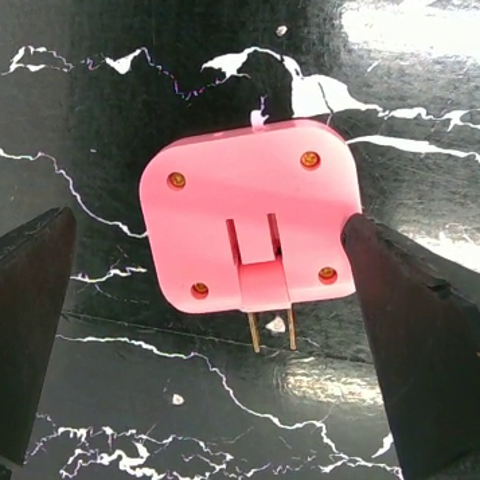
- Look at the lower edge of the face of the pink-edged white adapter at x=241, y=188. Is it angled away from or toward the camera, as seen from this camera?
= Away
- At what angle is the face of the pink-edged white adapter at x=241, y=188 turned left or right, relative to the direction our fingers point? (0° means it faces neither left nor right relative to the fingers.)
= 7° left
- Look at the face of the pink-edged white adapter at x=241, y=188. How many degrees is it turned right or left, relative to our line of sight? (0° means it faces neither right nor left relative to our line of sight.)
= 4° left
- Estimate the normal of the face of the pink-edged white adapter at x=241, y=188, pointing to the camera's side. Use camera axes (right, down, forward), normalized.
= [-0.07, 0.38, -0.92]
